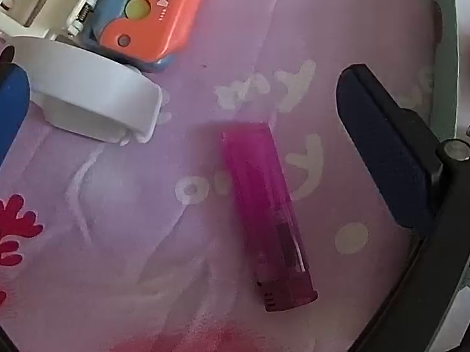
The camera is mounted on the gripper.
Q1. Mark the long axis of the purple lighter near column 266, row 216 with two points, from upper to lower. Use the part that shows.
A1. column 239, row 121 and column 291, row 309

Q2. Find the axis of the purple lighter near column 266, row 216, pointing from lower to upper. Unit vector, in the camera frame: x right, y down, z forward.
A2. [-0.26, -0.96, 0.03]

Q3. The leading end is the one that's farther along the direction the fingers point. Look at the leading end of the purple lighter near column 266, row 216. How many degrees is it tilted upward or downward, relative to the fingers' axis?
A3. 39 degrees up

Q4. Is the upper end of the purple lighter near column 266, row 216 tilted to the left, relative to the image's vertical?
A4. yes

